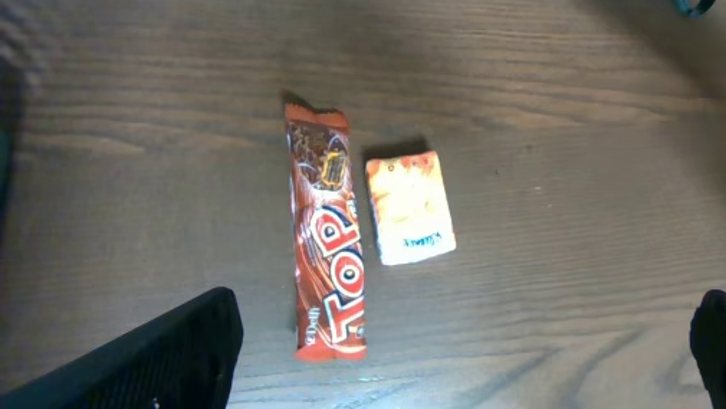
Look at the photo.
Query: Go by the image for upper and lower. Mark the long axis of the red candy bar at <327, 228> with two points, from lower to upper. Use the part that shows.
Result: <336, 362> and <319, 101>
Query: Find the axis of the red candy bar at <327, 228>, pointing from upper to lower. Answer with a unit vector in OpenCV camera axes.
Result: [0.09, 0.99, -0.12]
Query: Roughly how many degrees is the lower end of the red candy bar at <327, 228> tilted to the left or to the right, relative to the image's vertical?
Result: Right by 4°.
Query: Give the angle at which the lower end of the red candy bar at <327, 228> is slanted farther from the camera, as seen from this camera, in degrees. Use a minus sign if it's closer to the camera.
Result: -5
